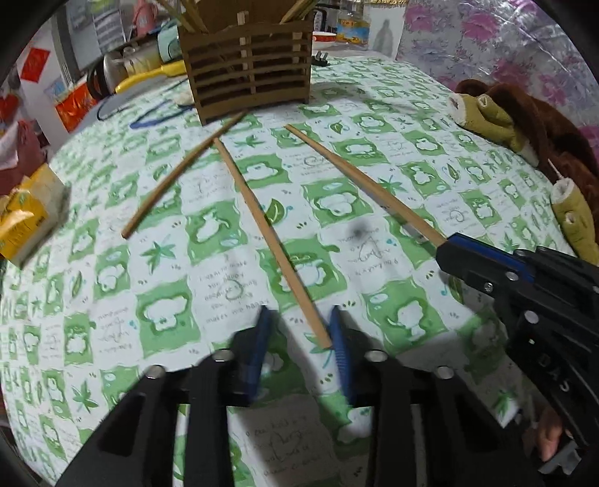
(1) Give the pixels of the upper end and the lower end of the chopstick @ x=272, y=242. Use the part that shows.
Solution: x=217, y=136 and x=330, y=347
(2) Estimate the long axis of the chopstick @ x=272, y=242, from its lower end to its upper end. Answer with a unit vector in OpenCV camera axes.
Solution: x=-0.46, y=-0.75, z=0.47
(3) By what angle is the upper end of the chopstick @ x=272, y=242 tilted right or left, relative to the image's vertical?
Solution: Left by 28°.
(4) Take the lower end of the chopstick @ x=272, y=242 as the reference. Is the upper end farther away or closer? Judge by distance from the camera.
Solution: Farther away.
